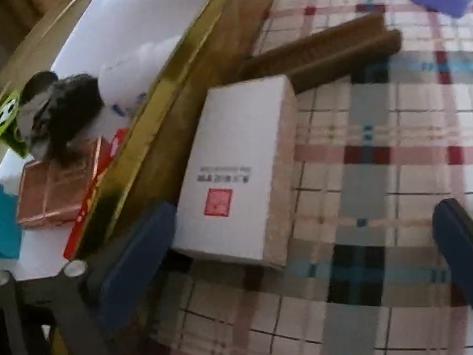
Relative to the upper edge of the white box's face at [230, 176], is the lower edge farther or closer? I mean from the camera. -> Closer
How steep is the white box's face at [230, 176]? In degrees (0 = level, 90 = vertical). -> 2 degrees
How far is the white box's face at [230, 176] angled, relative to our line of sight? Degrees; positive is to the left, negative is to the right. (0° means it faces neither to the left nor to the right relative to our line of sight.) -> 27
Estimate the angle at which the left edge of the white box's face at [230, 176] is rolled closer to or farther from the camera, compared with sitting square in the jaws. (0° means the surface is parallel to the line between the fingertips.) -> Farther from the camera by 15 degrees
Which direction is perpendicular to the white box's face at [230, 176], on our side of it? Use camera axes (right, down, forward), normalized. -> x=-0.41, y=-0.40, z=-0.82
